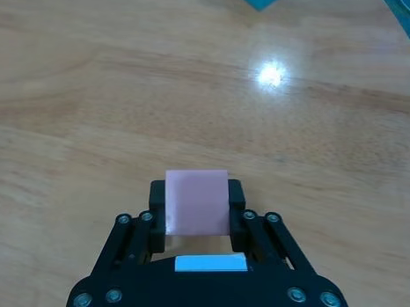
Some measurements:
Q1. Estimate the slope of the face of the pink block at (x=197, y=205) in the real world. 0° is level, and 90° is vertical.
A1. 6 degrees.

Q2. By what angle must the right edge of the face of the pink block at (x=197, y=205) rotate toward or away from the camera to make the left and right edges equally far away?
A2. Turn it 3 degrees toward the camera.

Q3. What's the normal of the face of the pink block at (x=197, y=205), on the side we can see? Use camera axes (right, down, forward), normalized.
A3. x=0.07, y=-0.20, z=-0.98

